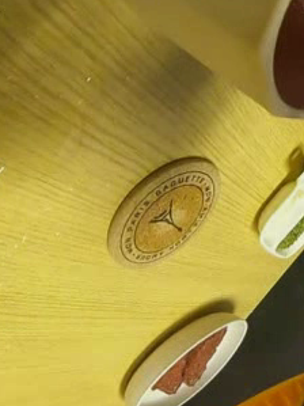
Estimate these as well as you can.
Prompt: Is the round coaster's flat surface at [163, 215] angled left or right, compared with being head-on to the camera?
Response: right

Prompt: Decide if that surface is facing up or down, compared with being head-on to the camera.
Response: down

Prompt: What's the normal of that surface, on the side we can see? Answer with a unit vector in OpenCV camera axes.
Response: [0.57, 0.54, -0.62]

